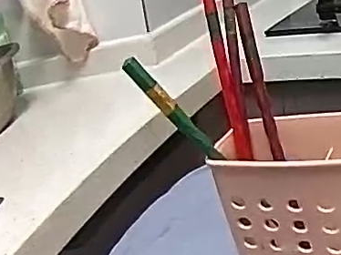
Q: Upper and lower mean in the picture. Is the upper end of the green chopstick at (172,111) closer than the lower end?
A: Yes.
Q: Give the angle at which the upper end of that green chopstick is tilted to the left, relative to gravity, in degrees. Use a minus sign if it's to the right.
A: 26
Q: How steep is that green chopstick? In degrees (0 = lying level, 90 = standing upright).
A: 64°.
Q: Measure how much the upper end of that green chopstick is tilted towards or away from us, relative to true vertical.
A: Towards us by 3°.
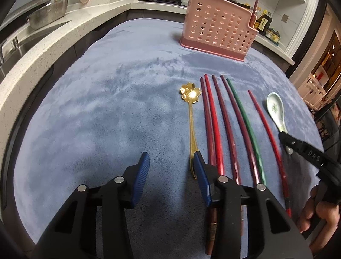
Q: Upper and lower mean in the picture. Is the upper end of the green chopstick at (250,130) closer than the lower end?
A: No.
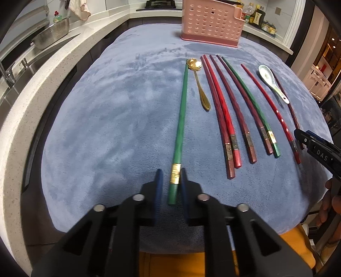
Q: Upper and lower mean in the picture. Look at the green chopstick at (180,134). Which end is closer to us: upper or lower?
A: The lower end.
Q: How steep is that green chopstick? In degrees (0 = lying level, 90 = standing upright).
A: 0°.
